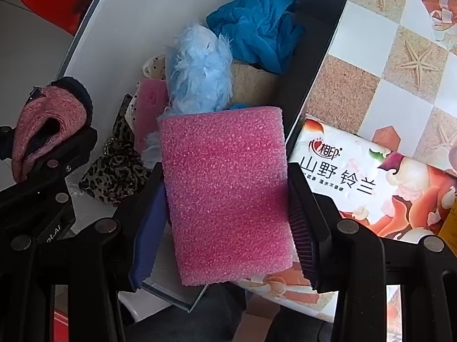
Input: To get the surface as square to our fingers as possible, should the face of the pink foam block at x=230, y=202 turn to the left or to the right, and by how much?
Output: Turn it to the left by 2°.
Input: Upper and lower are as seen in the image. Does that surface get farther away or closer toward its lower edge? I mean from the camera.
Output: Farther away.
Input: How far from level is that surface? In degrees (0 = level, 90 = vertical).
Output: 15°.
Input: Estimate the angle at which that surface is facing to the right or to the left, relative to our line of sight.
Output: To the right by 2°.
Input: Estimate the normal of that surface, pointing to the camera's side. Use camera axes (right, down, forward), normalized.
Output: [0.03, 0.16, -0.99]
